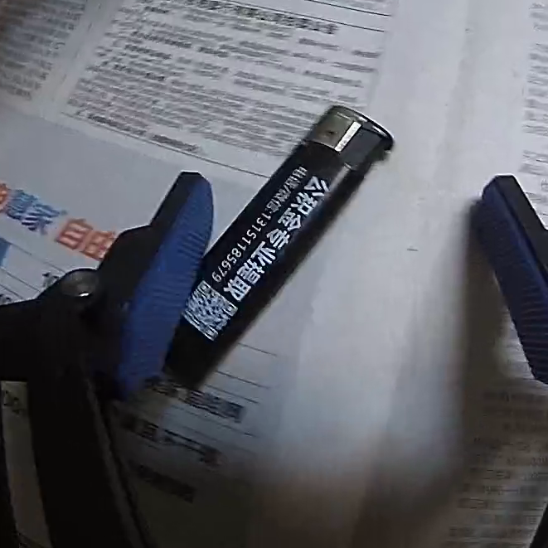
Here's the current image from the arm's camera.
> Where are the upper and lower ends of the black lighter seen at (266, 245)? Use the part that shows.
(360, 112) and (171, 374)
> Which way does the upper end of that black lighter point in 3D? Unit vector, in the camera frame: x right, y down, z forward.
(0.57, -0.82, 0.00)
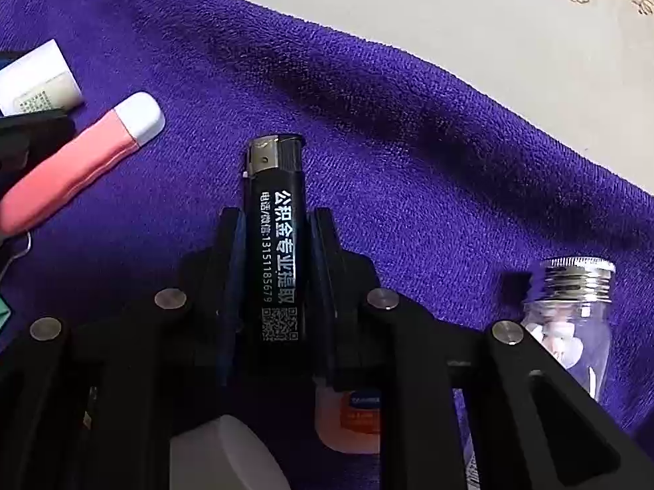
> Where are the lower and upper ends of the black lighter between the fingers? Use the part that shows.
(273, 373) and (275, 133)
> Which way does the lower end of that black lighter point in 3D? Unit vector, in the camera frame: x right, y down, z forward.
(0.03, 0.99, -0.15)
